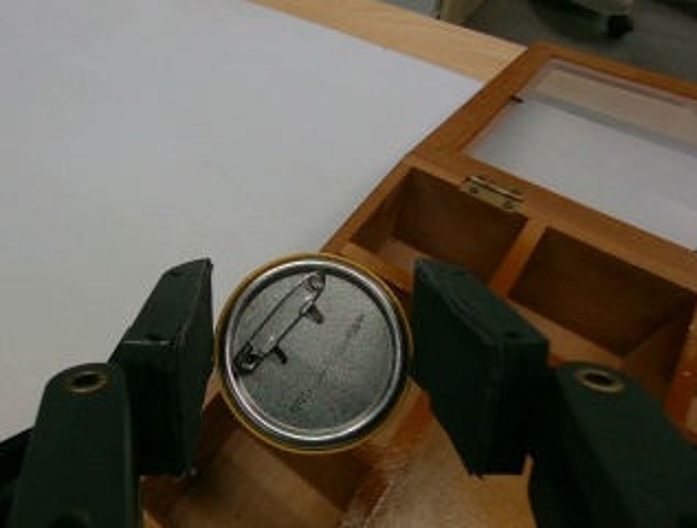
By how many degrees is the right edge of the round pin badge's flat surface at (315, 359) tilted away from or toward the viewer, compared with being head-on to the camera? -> 4° away
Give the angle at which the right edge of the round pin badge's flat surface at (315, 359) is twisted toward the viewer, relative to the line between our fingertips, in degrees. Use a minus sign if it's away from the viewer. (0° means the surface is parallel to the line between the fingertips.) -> 2
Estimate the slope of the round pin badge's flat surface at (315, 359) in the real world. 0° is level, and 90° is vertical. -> 11°
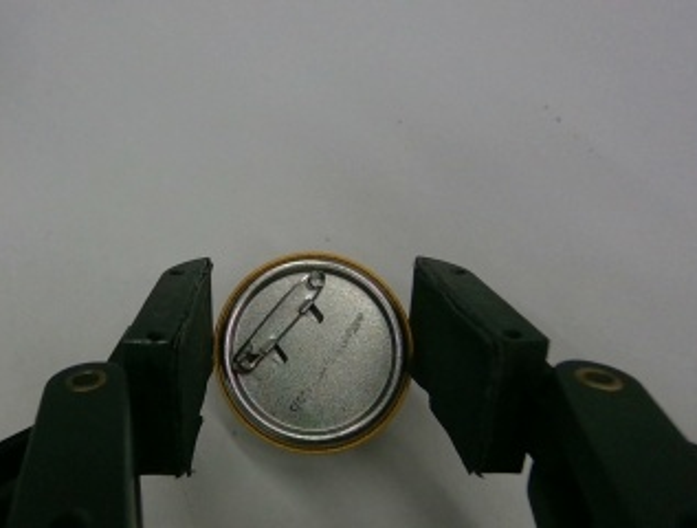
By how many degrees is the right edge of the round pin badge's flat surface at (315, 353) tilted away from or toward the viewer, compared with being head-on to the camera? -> 1° away
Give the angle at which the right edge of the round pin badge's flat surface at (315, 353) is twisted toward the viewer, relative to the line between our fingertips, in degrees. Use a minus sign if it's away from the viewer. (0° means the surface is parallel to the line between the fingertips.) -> 4
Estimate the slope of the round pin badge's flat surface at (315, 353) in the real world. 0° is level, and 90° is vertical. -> 12°
